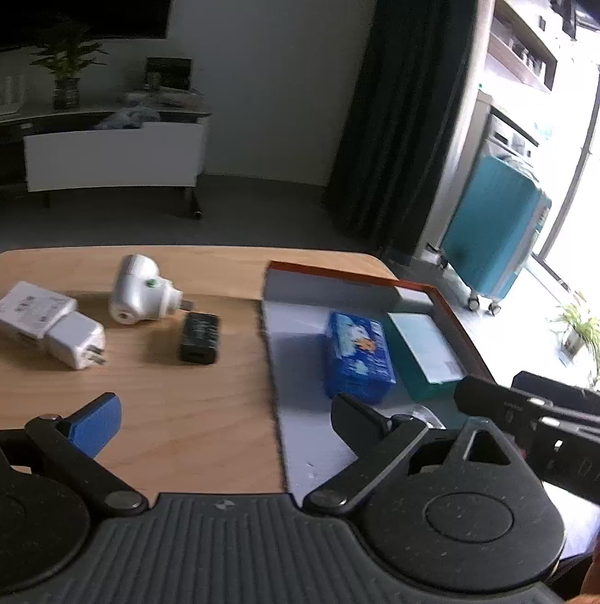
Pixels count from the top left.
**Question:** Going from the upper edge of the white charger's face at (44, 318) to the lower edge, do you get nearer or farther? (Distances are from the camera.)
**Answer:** nearer

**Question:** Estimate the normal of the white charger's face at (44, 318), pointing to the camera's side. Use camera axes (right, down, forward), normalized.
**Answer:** [0.23, -0.75, -0.62]

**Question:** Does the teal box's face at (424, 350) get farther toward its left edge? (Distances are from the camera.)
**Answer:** nope

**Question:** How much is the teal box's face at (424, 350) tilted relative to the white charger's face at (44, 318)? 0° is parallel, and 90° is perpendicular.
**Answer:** 4°

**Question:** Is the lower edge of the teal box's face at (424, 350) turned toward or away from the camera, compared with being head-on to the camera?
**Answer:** toward the camera

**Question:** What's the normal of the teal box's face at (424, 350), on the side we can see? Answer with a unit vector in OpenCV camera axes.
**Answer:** [0.27, -0.77, -0.58]

